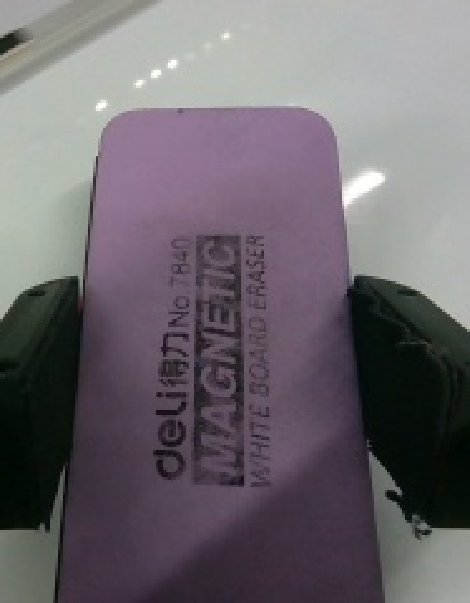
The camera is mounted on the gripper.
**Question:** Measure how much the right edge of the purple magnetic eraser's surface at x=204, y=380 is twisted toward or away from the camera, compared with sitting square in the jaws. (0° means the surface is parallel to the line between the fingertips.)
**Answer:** Toward by 3 degrees.

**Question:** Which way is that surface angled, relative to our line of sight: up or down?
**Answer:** Up.

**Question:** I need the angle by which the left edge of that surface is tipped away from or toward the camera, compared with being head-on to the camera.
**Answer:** Toward by 1 degree.

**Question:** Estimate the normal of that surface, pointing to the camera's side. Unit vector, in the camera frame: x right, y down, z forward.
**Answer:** [0.06, -0.38, -0.92]

